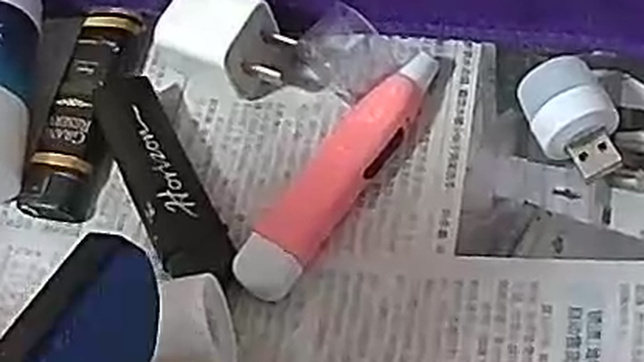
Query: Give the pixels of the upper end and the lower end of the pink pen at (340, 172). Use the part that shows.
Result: (432, 51) and (249, 292)
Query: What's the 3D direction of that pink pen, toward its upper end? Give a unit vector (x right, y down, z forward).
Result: [0.59, -0.77, 0.22]
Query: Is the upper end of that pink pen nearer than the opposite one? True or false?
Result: False.
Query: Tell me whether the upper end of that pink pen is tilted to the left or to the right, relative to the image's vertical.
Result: Right.
